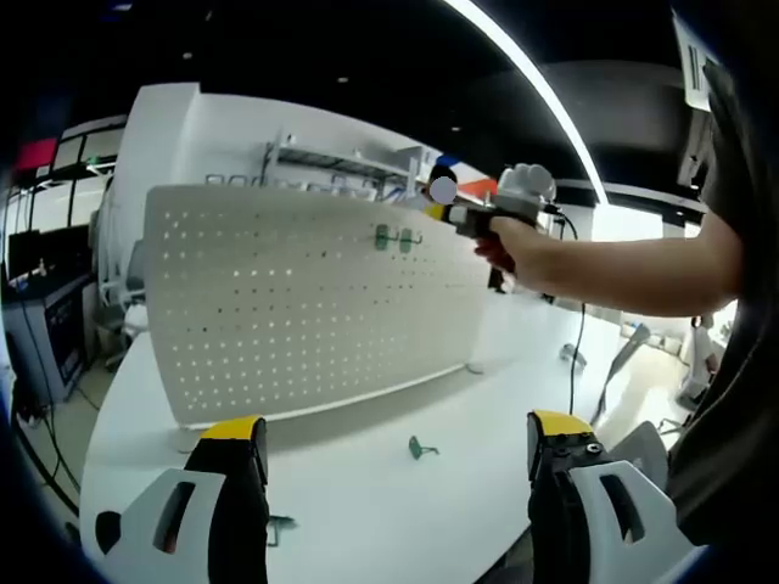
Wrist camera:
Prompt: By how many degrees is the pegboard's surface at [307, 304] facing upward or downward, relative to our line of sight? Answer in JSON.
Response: {"direction": "down", "degrees": 17}

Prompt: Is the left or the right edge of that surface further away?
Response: right

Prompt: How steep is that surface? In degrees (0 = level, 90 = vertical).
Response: 90°

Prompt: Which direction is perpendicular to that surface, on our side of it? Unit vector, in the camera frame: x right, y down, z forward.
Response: [0.58, 0.24, -0.78]

